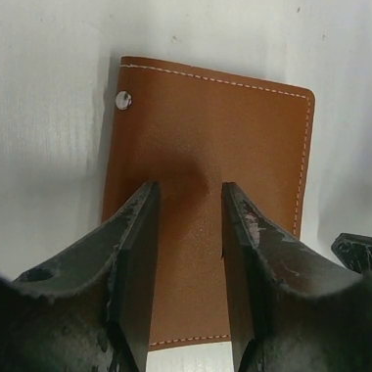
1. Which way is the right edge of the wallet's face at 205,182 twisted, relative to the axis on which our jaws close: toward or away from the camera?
Away from the camera
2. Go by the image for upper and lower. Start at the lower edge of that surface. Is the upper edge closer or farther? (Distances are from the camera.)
Closer
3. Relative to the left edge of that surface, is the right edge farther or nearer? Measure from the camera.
Farther
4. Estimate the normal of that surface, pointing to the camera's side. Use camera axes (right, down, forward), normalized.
(0.39, 0.17, -0.91)
